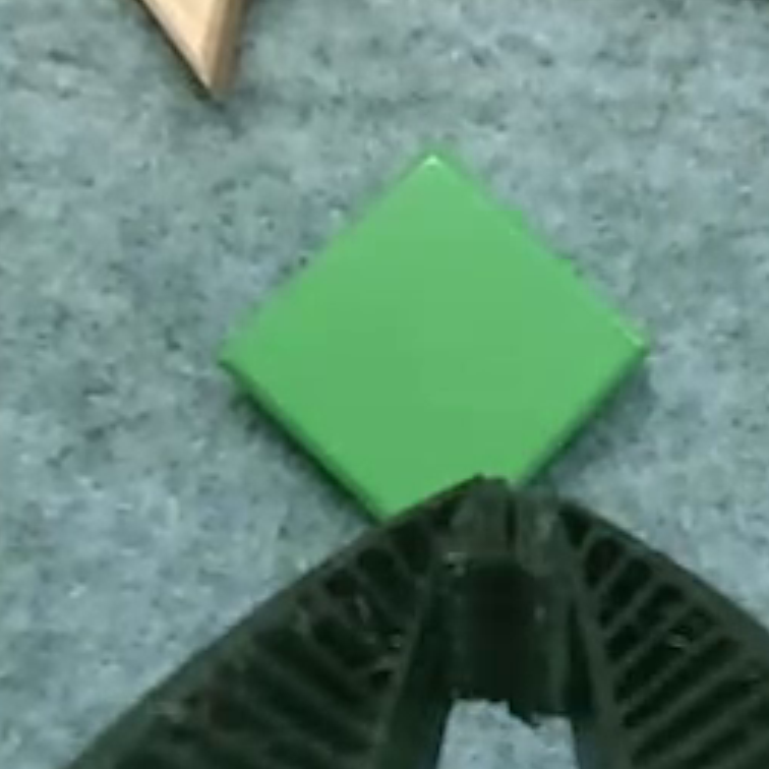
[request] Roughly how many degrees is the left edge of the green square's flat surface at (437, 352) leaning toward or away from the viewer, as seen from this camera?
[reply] Away by 4°
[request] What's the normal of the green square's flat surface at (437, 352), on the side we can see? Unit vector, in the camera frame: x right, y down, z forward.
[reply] [-0.11, -0.09, -0.99]
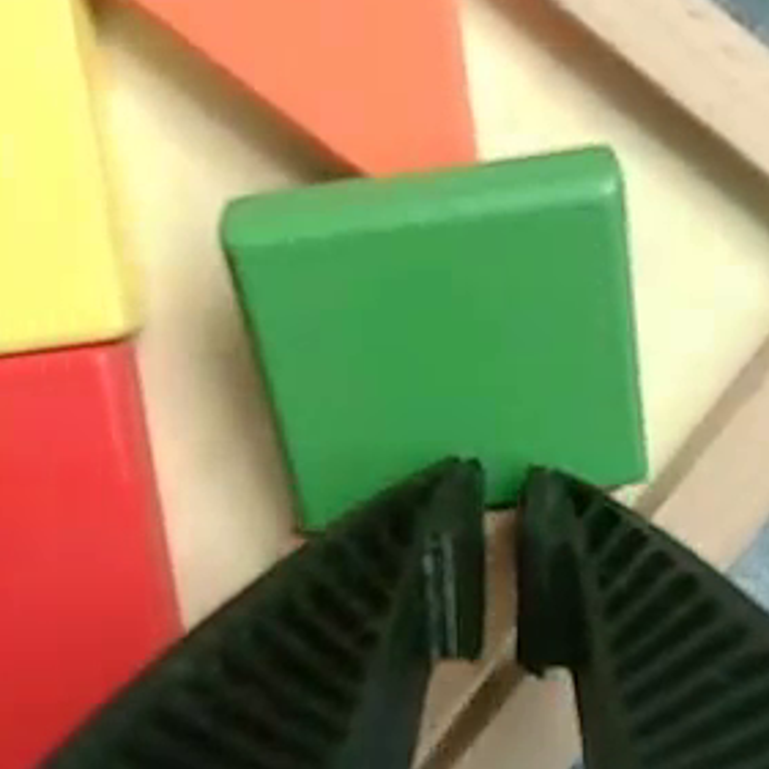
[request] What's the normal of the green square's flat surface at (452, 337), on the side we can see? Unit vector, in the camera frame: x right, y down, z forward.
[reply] [-0.07, 0.59, -0.81]
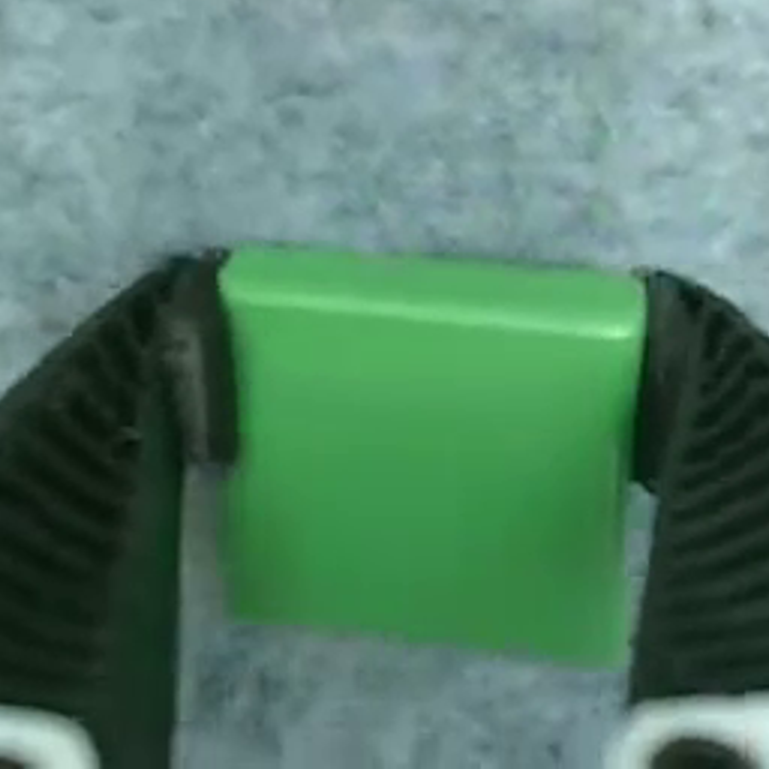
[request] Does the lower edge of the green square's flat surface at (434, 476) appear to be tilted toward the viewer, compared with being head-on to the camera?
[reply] No
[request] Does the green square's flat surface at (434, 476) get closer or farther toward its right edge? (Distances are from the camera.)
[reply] Closer
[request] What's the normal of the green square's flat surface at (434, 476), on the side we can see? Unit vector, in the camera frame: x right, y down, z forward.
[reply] [-0.16, 0.55, -0.82]
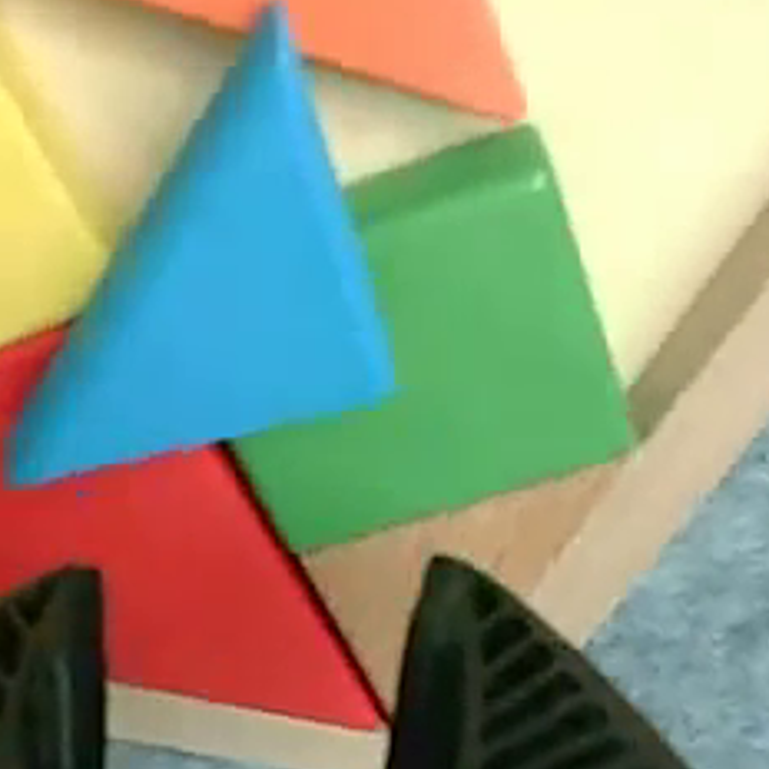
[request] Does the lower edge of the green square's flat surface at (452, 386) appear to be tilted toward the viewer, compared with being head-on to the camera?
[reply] No
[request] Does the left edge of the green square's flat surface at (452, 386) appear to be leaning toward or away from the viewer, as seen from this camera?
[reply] Toward
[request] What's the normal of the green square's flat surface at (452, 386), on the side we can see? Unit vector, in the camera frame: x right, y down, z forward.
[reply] [0.12, 0.65, -0.75]
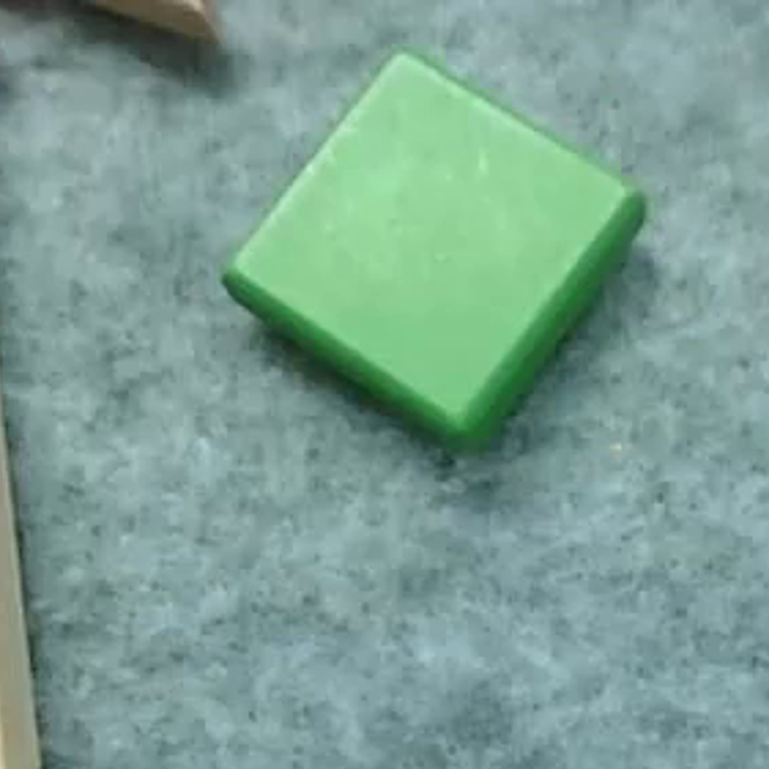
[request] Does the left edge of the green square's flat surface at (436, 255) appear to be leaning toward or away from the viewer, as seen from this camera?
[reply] Away
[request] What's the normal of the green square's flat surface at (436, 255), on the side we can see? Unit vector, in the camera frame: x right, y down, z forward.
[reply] [-0.20, -0.38, -0.90]
